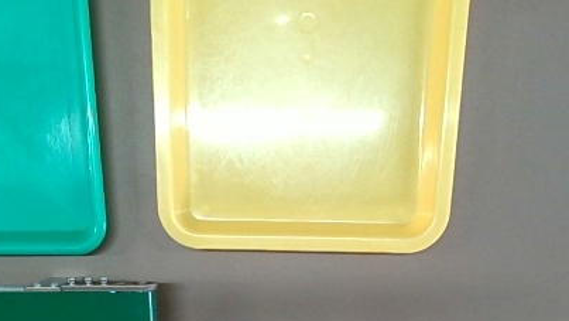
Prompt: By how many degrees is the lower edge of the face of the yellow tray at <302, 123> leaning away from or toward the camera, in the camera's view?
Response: toward by 6°

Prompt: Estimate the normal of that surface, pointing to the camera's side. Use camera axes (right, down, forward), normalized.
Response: [-0.02, -0.04, -1.00]

